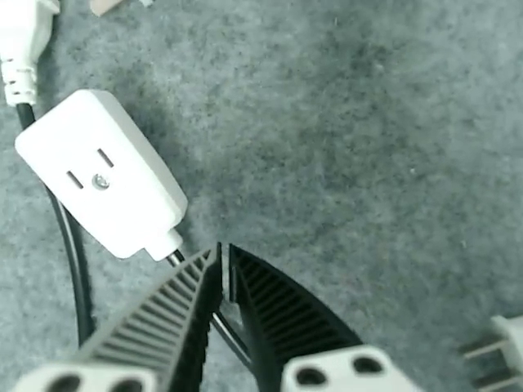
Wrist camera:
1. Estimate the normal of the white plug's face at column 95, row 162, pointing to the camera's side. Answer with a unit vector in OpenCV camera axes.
[0.05, 0.27, -0.96]
